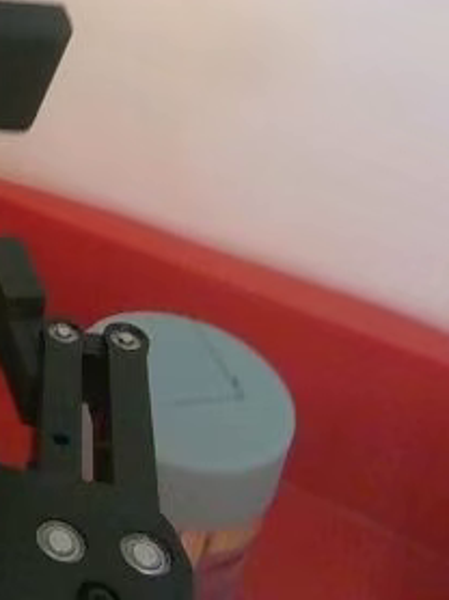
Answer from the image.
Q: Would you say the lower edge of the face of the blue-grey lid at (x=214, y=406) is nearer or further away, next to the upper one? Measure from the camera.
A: nearer
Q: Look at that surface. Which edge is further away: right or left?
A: right
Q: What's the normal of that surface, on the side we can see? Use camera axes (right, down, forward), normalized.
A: (0.21, -0.74, -0.63)
